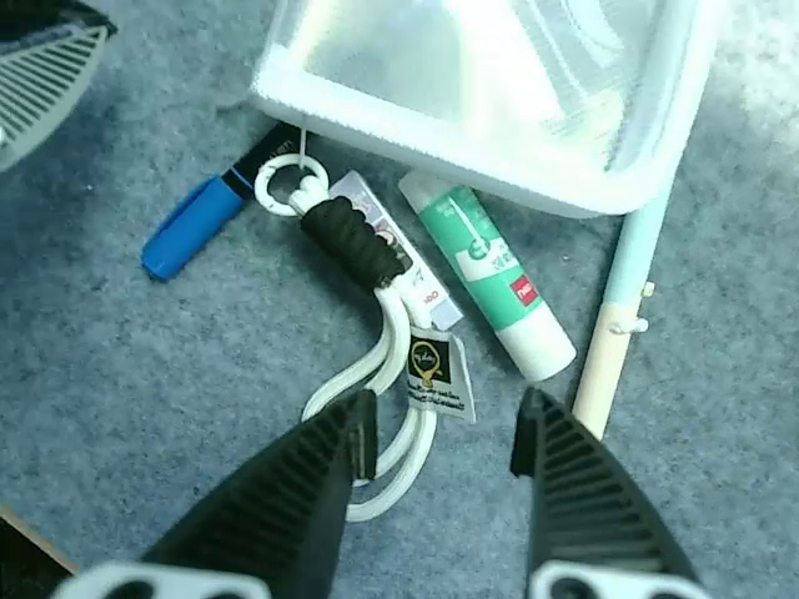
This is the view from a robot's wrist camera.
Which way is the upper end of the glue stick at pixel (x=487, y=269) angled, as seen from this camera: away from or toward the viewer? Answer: toward
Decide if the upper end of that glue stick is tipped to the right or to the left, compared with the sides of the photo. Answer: left
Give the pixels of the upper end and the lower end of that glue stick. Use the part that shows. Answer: (x=421, y=165) and (x=554, y=374)
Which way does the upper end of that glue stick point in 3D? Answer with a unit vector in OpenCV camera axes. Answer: x=-0.55, y=-0.83, z=-0.09
